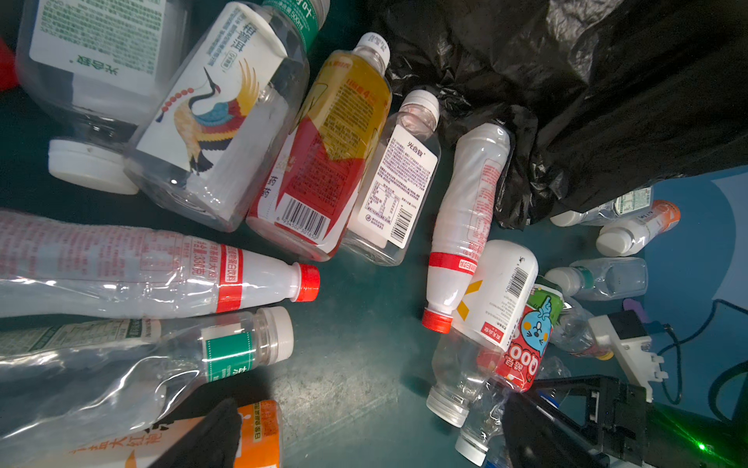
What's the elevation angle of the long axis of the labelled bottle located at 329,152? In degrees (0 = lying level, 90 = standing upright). 3 deg
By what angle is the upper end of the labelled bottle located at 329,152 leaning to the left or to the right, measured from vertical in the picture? right by 24 deg
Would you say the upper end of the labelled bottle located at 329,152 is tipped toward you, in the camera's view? no
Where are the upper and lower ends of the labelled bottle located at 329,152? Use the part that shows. 380,36 and 287,249
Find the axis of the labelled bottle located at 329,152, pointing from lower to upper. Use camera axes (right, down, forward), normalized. x=0.35, y=-0.89, z=0.28
